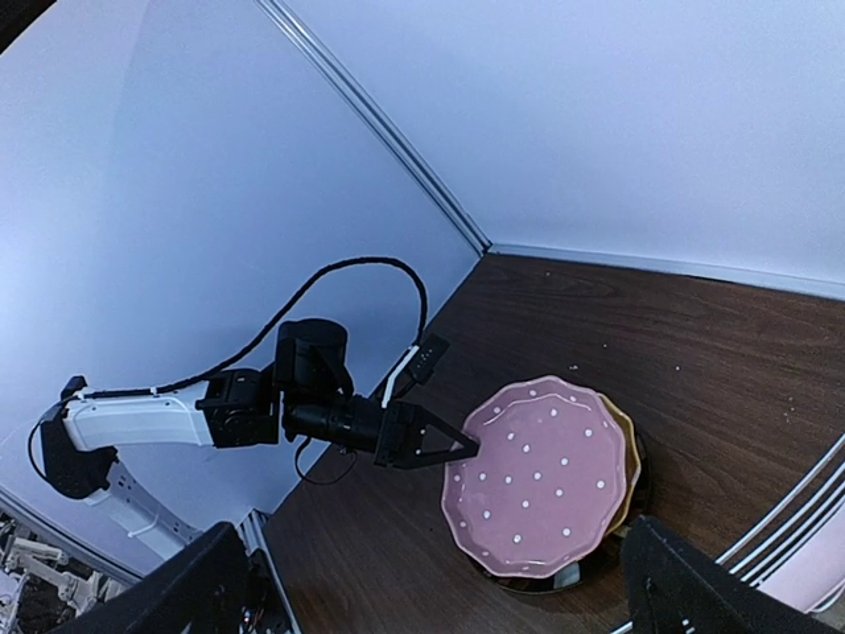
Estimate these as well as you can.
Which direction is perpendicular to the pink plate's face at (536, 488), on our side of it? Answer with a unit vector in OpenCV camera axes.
(-0.66, -0.46, -0.59)
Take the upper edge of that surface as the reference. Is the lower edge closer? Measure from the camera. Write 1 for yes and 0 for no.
1
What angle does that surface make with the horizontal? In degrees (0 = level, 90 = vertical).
12°
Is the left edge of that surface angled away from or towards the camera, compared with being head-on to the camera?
away
